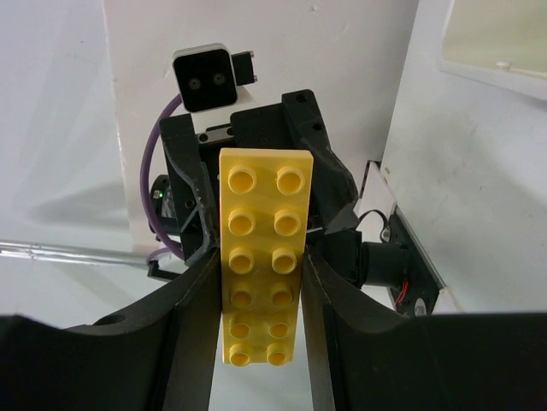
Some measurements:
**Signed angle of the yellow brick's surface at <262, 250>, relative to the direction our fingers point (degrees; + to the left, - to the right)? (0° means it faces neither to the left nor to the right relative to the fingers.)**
-4

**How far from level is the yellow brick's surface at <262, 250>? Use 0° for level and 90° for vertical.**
84 deg

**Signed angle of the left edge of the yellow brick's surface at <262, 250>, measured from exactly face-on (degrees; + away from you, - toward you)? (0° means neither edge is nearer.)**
-2

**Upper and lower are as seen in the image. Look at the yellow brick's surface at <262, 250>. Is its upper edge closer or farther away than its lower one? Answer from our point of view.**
closer

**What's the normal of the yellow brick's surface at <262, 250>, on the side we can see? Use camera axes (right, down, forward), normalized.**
x=0.06, y=0.36, z=-0.93

